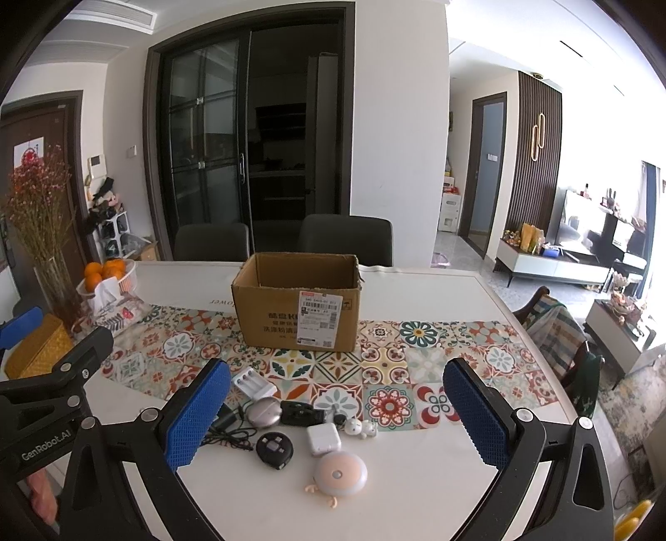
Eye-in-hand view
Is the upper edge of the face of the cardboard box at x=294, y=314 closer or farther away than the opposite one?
Closer.
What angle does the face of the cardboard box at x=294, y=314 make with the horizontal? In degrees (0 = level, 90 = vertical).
89 deg.
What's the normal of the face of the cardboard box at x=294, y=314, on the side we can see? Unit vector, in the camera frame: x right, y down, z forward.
(-0.07, 0.46, -0.89)
